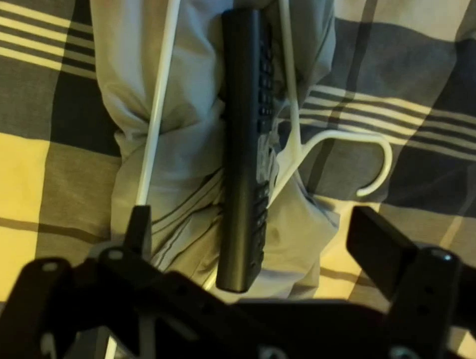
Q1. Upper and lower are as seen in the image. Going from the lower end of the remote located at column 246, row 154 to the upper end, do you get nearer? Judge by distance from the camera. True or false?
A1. True

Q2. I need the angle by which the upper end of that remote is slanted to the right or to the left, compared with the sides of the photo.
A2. 2 degrees right

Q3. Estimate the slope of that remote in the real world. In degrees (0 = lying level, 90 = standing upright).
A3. 5 degrees

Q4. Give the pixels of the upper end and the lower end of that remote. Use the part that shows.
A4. column 250, row 8 and column 242, row 292

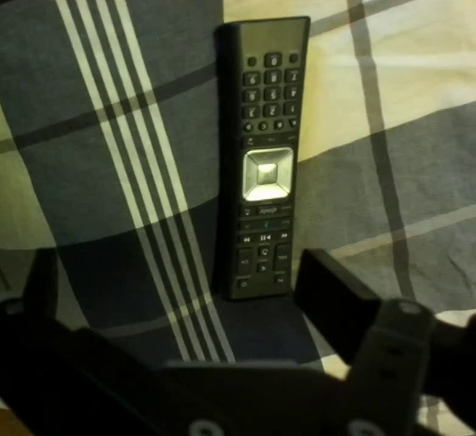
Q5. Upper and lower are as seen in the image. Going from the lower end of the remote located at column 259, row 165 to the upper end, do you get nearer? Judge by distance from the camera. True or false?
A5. True

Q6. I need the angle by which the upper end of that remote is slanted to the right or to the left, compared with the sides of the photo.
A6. 4 degrees right

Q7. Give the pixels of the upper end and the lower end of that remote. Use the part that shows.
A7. column 268, row 18 and column 250, row 301

